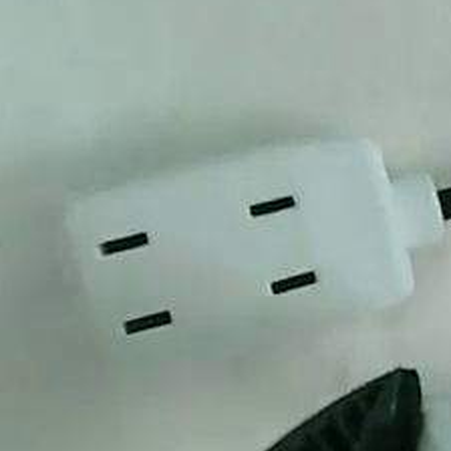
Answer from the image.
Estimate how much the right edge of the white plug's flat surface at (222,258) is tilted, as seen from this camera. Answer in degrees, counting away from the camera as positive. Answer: -5
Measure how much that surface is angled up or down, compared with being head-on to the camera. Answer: 0 deg.
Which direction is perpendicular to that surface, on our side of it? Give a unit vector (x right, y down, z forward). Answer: [-0.08, -0.04, -1.00]
